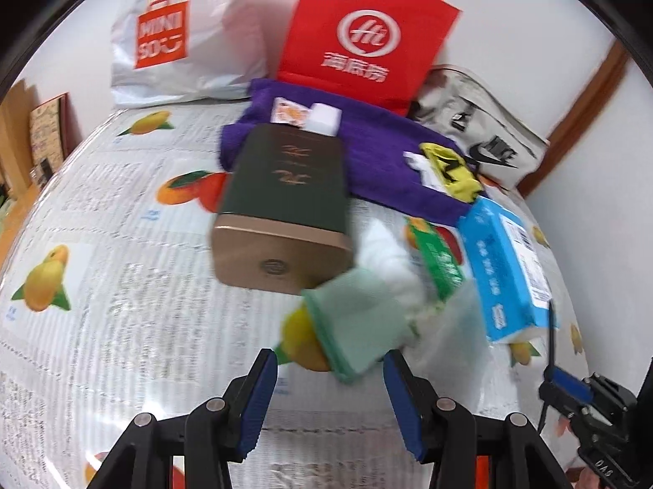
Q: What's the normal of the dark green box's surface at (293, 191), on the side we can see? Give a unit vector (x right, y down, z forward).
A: x=0.28, y=-0.57, z=-0.77
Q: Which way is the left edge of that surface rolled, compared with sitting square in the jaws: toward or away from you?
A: Toward.
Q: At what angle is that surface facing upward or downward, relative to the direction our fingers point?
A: 42 deg up.
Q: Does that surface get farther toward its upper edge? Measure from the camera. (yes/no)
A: Yes.
